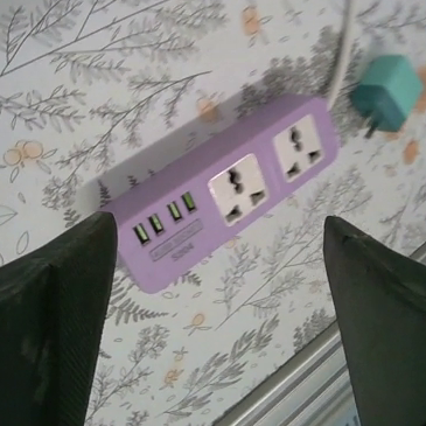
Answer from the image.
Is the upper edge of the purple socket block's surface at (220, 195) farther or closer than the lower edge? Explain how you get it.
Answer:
Normal (right, down, forward): (0.52, 0.27, -0.81)
Result: closer
